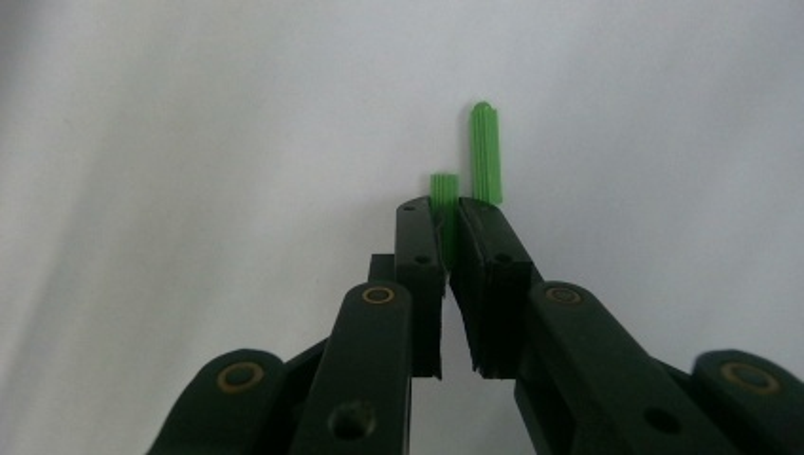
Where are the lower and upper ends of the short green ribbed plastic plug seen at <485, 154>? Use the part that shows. <487, 204> and <483, 102>
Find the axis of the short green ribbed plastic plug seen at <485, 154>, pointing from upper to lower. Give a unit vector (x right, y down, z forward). x=0.08, y=0.98, z=0.18
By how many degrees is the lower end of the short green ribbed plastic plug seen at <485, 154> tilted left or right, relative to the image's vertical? 2 degrees right.
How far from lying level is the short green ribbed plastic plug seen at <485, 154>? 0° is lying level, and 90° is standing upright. 2 degrees.
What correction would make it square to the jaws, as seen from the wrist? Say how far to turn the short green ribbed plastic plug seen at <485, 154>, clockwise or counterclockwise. Turn it 4 degrees clockwise.
